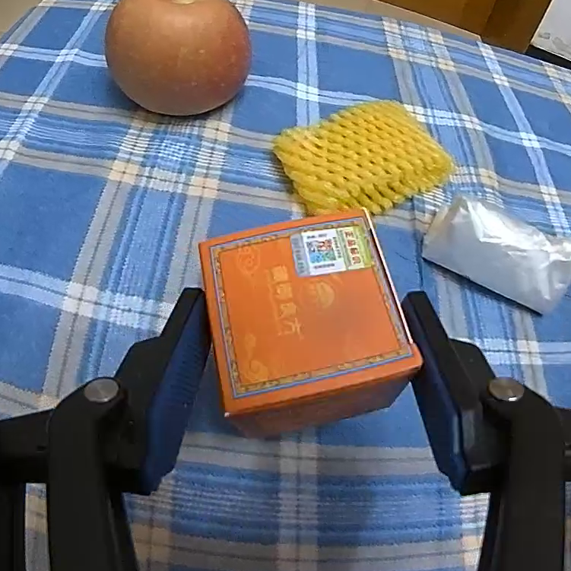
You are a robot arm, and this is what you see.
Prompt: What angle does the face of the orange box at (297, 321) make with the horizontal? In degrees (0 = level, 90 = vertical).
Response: 11°.

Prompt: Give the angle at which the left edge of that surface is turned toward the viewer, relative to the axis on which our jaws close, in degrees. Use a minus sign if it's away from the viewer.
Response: 1

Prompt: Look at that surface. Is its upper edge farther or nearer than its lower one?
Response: Farther.

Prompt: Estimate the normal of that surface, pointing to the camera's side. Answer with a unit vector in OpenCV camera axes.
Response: (-0.02, -0.42, -0.91)

